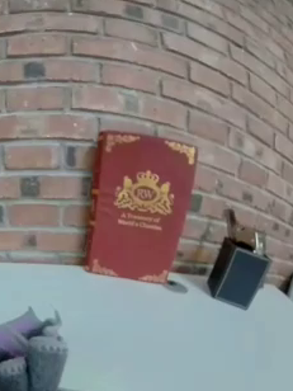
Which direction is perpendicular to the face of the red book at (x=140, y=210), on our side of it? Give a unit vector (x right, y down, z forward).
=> [0.21, 0.06, -0.97]
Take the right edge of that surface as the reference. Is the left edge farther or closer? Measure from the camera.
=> Closer.
